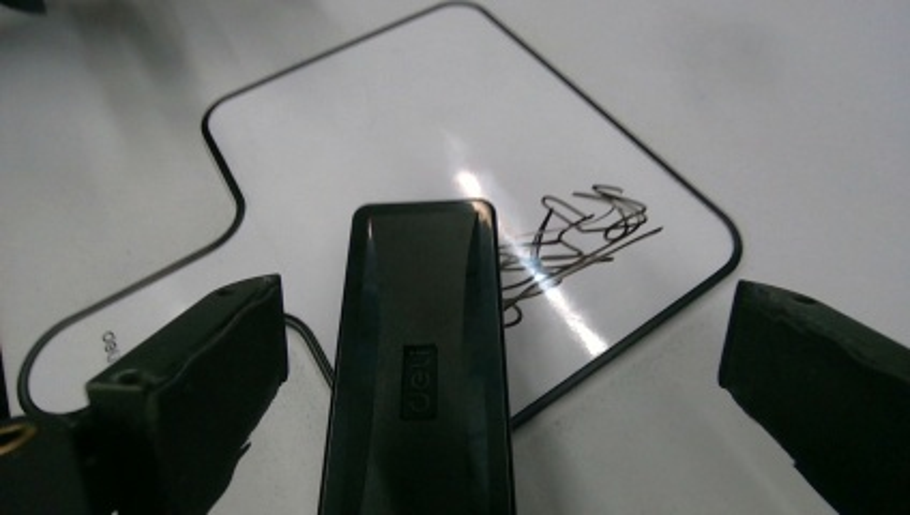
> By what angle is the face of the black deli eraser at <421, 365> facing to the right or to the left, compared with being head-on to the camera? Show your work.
Normal (right, down, forward): x=-0.06, y=-0.50, z=-0.87
Result: To the left by 7°
